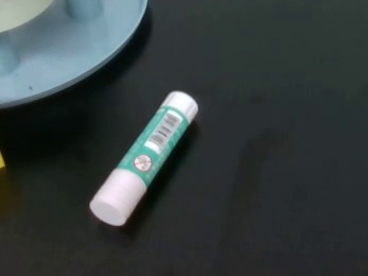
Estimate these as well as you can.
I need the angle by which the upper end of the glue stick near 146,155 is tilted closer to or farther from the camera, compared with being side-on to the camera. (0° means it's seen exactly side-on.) 34° farther
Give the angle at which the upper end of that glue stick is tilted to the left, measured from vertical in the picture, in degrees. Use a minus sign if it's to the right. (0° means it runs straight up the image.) -32
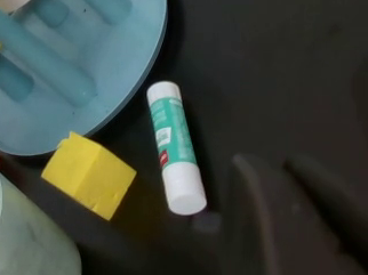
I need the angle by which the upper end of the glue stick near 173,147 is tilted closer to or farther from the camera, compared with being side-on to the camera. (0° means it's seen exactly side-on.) 37° farther
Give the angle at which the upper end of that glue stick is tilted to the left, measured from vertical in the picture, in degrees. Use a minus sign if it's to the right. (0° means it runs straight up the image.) 12
